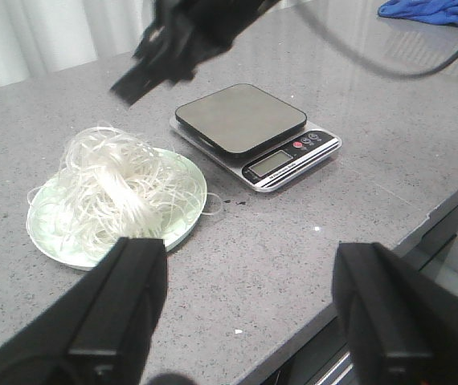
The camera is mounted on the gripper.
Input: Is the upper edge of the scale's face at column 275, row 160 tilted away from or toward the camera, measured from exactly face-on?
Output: away from the camera
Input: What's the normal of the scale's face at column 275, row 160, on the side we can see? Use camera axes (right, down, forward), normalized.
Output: [0.02, -0.68, -0.73]
